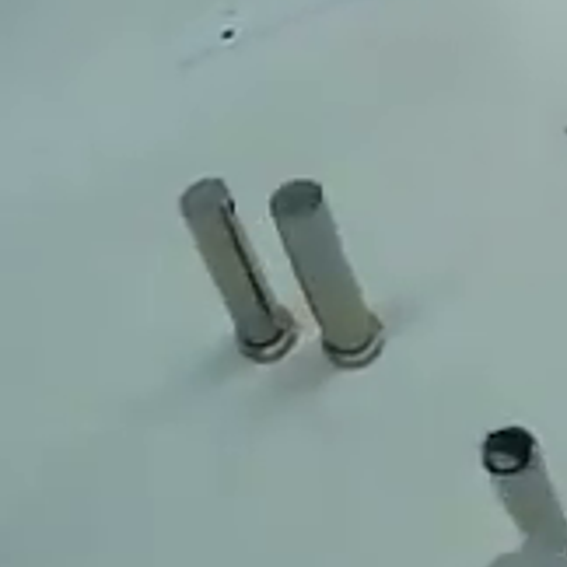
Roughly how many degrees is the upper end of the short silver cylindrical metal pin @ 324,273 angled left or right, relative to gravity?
Left by 1°
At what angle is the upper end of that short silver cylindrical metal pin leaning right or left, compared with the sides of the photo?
Left by 22°
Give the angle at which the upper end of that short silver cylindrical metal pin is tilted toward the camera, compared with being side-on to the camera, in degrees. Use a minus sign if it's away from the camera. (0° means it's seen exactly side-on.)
40
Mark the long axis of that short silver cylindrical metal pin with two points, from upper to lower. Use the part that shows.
290,181 and 364,363
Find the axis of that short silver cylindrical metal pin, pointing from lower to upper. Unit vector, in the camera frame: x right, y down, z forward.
x=-0.33, y=-0.70, z=-0.63
